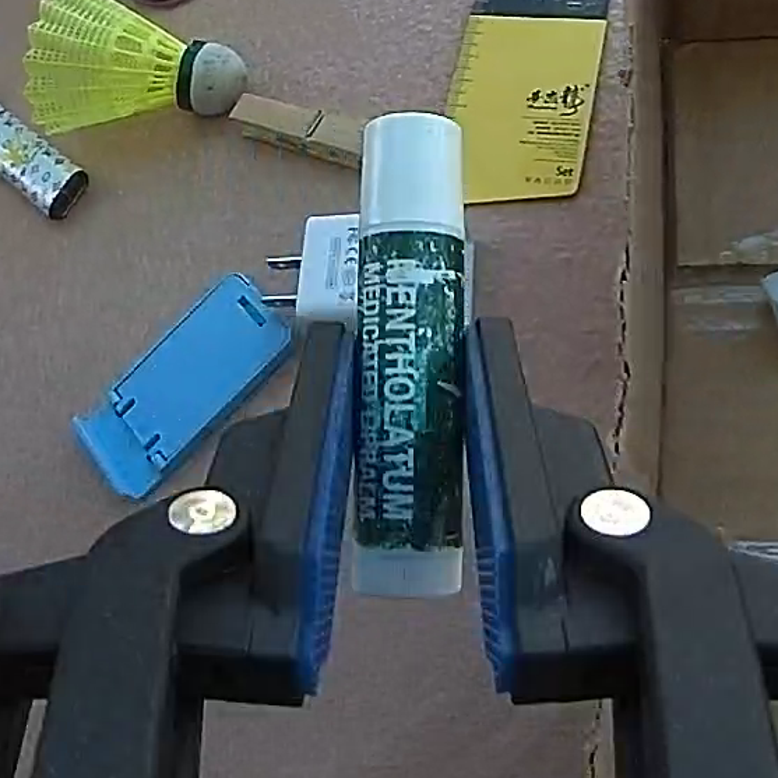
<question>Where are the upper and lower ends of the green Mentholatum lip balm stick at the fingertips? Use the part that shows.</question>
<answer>[414, 112] and [407, 596]</answer>
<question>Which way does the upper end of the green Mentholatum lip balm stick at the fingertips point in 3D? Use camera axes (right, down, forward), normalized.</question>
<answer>[0.02, -1.00, 0.06]</answer>
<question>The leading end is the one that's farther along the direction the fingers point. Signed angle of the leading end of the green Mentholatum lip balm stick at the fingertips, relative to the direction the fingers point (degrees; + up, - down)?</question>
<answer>54</answer>
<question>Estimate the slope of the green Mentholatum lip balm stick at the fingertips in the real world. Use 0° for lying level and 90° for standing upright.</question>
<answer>13 degrees</answer>
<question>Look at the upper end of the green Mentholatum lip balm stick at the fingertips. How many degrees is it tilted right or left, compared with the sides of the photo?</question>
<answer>1 degree right</answer>
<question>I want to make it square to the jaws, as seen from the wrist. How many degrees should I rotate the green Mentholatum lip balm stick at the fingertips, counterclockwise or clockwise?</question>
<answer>turn it 1 degree counterclockwise</answer>
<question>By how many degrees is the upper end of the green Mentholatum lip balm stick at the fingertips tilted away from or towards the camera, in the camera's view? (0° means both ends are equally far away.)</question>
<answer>6 degrees away from the camera</answer>
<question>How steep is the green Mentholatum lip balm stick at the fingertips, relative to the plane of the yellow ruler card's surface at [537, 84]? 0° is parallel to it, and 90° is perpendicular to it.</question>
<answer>12 degrees</answer>
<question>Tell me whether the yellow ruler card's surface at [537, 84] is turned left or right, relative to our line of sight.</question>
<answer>left</answer>
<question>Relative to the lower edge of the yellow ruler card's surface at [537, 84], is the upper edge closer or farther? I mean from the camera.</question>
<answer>farther</answer>
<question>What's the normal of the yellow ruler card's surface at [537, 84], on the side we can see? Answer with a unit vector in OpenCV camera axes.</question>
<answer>[-0.32, -0.27, -0.91]</answer>
